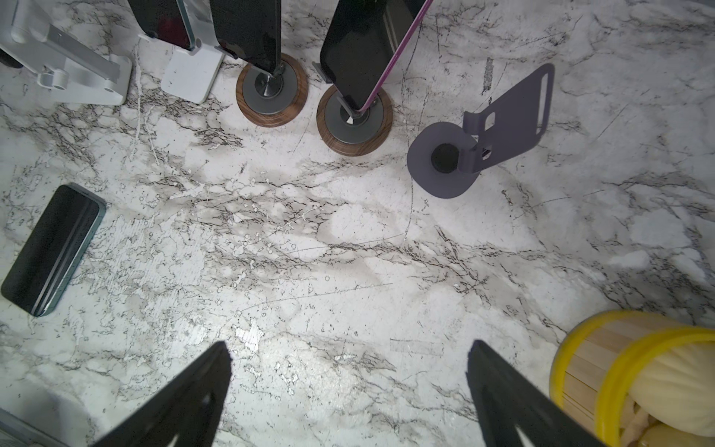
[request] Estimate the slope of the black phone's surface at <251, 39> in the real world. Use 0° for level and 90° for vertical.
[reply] 59°
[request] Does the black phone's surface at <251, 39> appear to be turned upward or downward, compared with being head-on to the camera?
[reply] down
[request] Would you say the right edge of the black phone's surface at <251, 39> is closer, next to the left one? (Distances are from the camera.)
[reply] yes
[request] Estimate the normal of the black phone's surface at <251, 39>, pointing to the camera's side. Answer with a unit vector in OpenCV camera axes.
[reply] x=-0.39, y=0.72, z=-0.57
